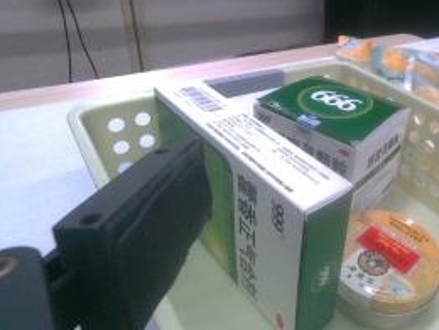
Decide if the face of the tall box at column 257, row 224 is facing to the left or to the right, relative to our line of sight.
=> Left.
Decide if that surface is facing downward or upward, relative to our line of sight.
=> Down.
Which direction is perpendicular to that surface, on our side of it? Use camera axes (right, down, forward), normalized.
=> (-0.86, 0.32, -0.40)
